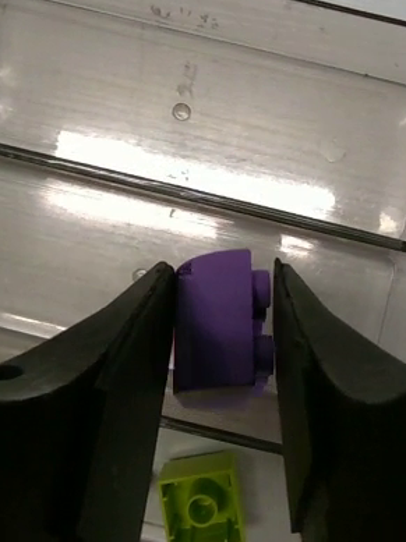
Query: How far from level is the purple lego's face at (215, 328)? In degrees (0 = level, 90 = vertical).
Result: 17°
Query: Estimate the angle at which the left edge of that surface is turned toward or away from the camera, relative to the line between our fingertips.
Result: Away by 11°
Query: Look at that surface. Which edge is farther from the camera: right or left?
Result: Left
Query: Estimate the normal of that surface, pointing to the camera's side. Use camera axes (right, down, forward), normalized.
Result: x=-0.26, y=-0.18, z=-0.95
